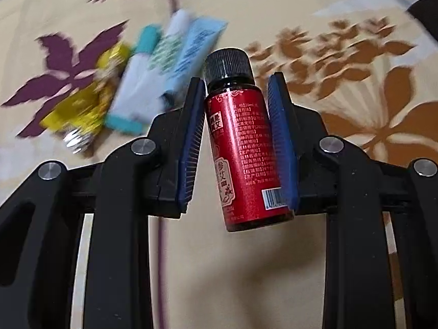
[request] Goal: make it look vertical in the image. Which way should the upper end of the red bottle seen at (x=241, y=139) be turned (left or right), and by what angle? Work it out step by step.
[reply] Ends: upper (x=226, y=48); lower (x=257, y=227)
Result: Turn it right by 10°.
